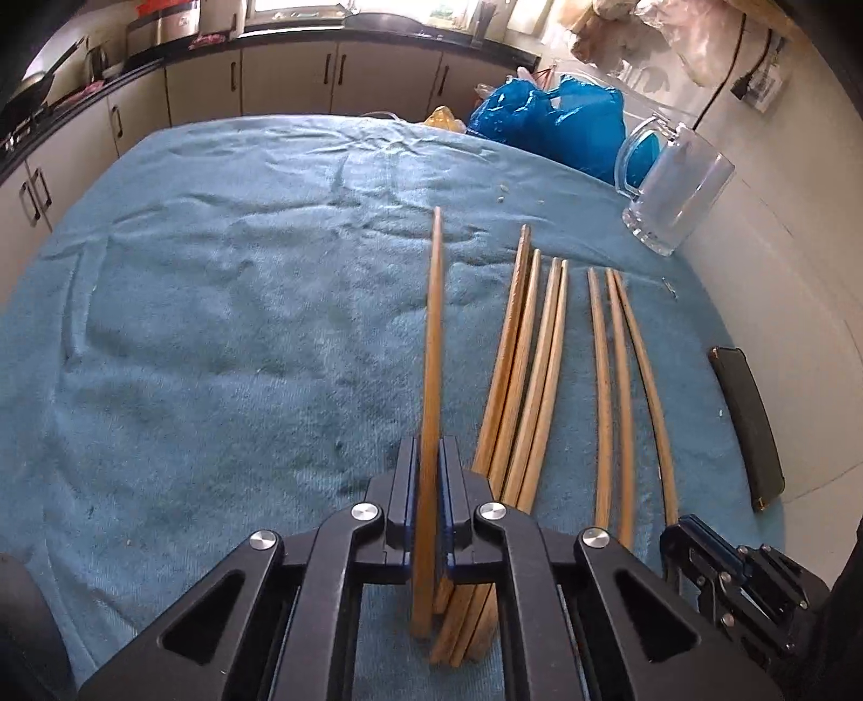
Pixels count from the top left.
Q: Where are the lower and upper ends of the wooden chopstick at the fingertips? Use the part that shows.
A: (422, 638) and (438, 207)
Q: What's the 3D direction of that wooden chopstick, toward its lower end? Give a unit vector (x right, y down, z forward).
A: (-0.03, 0.82, -0.57)
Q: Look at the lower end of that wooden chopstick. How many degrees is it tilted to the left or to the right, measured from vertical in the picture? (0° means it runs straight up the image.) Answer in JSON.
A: {"direction": "left", "degrees": 2}
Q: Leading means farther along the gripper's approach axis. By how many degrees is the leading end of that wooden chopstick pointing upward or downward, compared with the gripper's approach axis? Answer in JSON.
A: {"direction": "up", "degrees": 42}
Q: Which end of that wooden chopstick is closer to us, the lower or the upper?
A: lower
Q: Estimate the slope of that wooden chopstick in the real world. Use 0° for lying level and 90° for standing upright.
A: 2°
